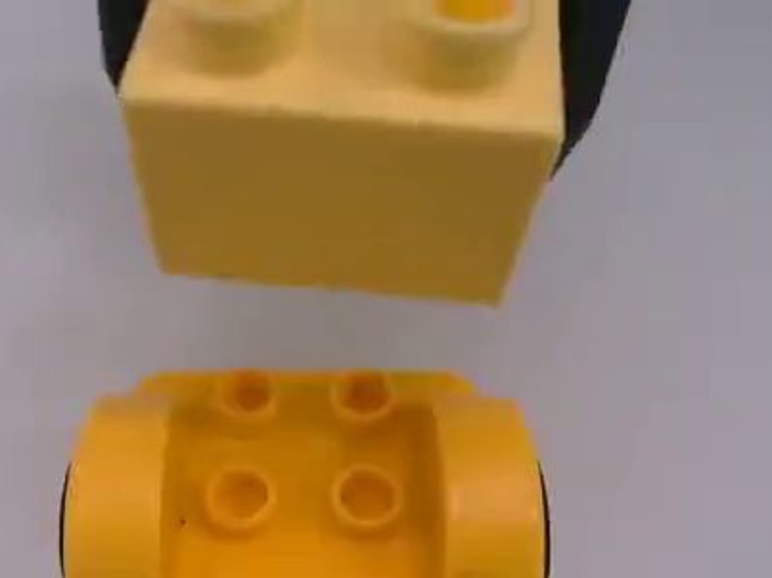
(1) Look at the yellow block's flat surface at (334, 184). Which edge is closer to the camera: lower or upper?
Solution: Upper
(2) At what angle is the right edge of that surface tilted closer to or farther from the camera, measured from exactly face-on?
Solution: Closer by 7 degrees
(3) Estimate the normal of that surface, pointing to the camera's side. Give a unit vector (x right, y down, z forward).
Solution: x=-0.05, y=0.74, z=-0.67
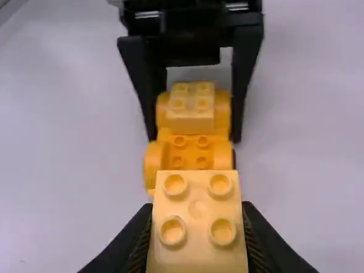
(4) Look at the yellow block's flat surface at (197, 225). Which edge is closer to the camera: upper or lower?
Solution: Lower
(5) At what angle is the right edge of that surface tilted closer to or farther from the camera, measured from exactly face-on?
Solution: Closer by 1 degree
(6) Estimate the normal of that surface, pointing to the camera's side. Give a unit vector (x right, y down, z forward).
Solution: x=-0.07, y=-0.56, z=-0.82
